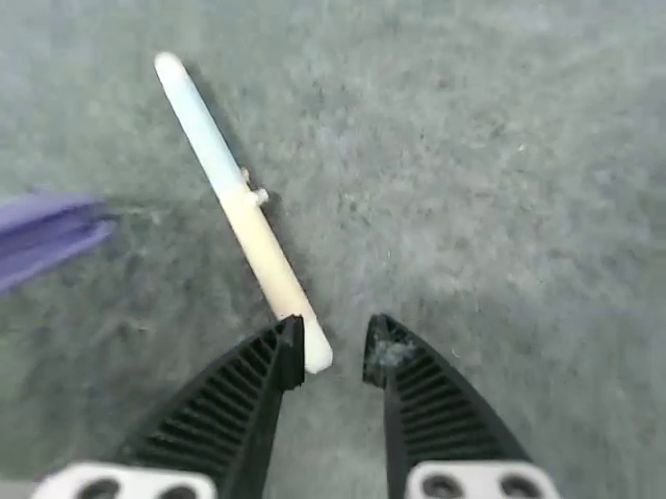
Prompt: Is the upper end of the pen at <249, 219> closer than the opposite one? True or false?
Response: false

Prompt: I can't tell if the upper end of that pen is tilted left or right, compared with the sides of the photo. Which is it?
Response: left

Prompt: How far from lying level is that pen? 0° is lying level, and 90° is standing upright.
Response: 1°

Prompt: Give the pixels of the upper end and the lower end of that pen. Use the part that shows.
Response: <160, 53> and <328, 367>

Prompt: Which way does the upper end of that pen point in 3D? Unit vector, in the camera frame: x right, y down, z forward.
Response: [-0.48, -0.82, 0.32]

